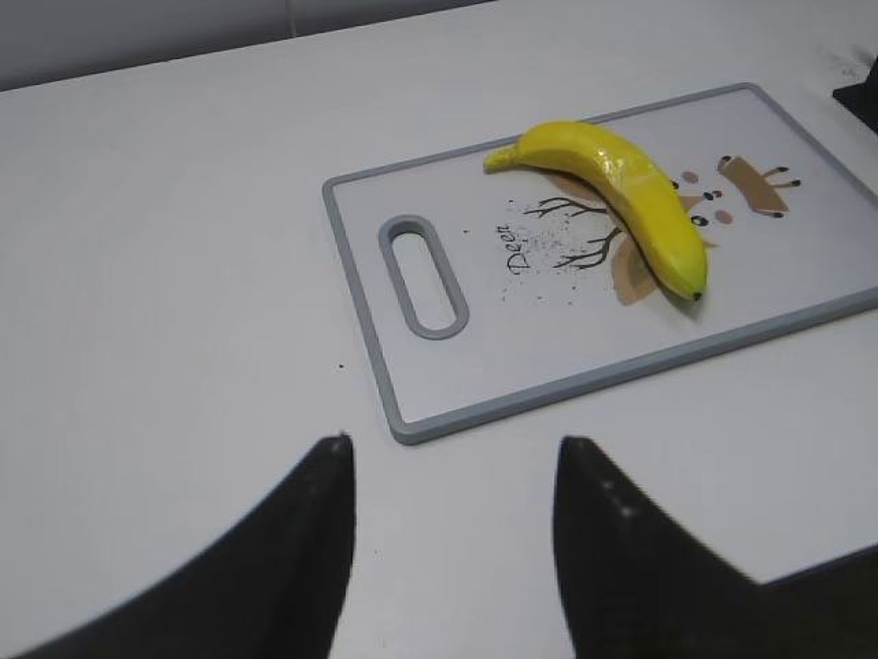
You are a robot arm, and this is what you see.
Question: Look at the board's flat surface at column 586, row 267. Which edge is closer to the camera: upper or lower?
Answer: the lower edge

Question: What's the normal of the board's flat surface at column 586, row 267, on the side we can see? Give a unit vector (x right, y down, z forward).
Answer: x=-0.04, y=-0.59, z=-0.80

